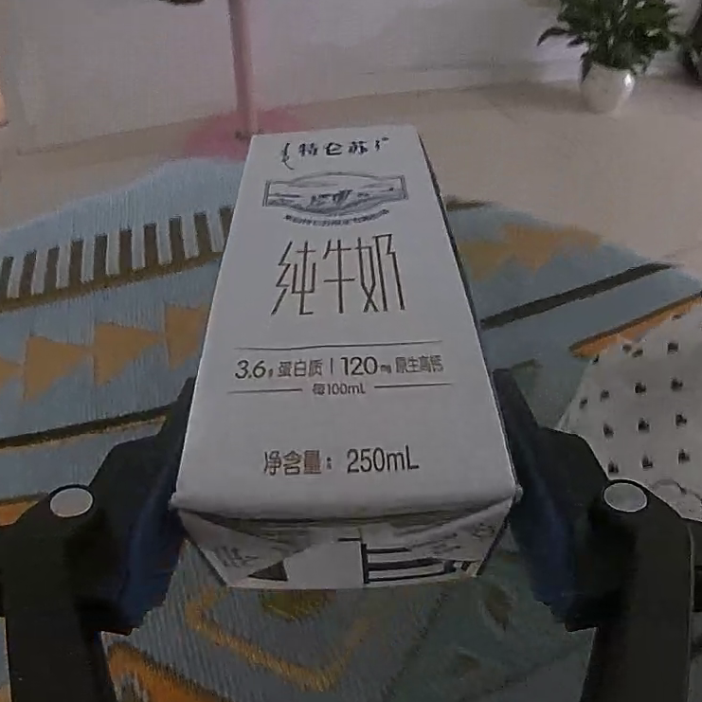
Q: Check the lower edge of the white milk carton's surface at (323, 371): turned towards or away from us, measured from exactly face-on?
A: towards
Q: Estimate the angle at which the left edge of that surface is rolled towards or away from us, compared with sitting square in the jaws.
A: 2° away
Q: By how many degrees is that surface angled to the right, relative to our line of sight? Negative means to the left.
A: -4
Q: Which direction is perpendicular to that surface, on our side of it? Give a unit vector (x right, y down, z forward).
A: [-0.02, -0.69, -0.73]
